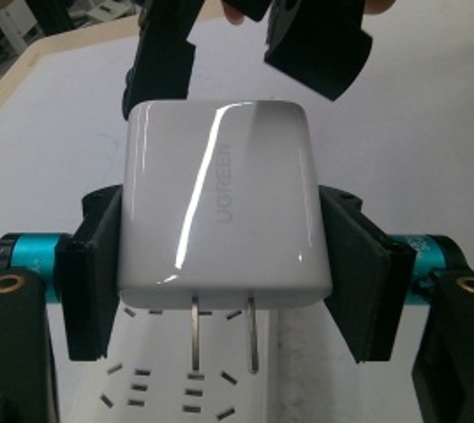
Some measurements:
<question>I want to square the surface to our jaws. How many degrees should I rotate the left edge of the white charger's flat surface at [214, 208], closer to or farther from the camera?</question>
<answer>Turn it closer to the camera by 2°.</answer>
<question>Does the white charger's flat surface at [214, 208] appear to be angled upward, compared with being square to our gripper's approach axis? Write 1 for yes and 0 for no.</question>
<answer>1</answer>
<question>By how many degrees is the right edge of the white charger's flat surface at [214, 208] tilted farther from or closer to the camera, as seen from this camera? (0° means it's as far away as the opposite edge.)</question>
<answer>Farther by 3°.</answer>
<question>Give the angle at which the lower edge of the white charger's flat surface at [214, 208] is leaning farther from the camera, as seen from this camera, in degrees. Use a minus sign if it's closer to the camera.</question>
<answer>-26</answer>
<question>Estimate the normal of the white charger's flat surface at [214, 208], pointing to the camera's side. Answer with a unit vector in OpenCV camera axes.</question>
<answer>x=0.09, y=-0.43, z=-0.90</answer>
